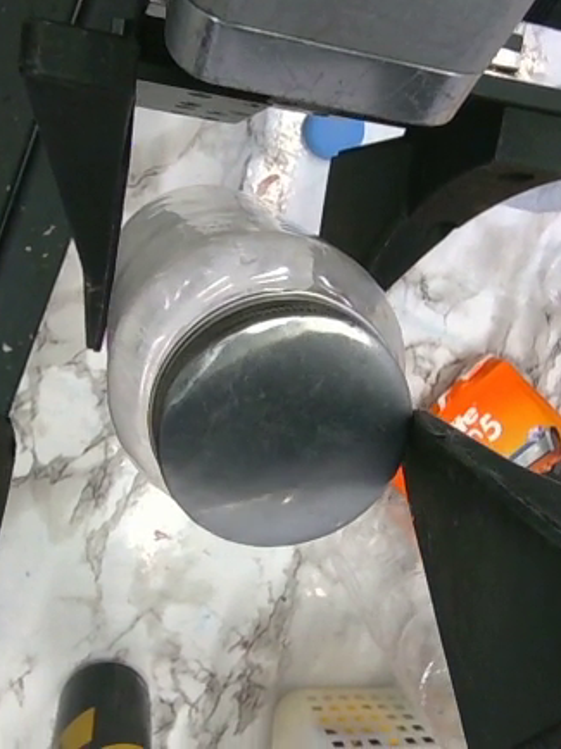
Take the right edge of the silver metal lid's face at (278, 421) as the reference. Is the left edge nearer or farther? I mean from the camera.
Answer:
Nearer
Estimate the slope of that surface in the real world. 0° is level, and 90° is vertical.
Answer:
7°
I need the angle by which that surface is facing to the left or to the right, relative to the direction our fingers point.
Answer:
Right by 9°
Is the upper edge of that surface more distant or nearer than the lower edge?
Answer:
Nearer
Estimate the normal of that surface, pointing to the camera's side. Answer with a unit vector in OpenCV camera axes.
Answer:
(0.20, 0.36, -0.91)
